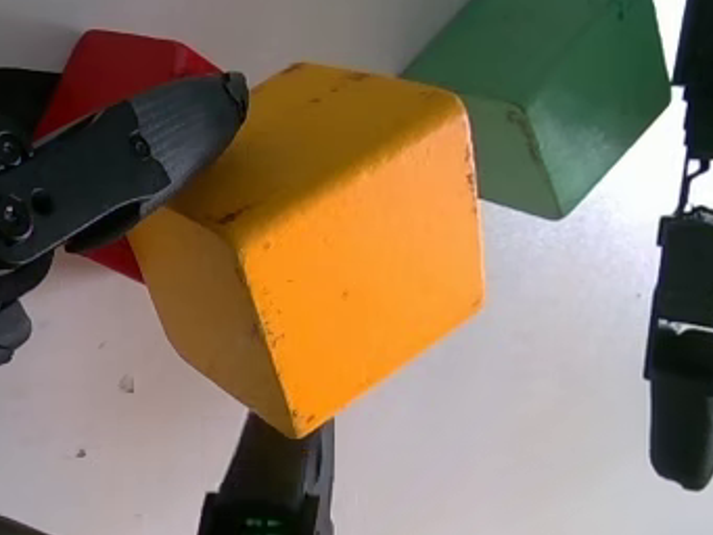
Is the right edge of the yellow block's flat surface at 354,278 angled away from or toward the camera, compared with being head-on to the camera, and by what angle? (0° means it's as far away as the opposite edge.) Away by 43°
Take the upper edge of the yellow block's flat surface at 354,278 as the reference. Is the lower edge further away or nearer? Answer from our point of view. Further away
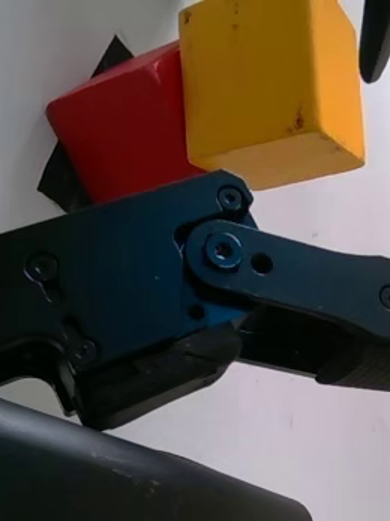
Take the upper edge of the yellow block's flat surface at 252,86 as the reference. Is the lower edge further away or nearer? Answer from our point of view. Nearer
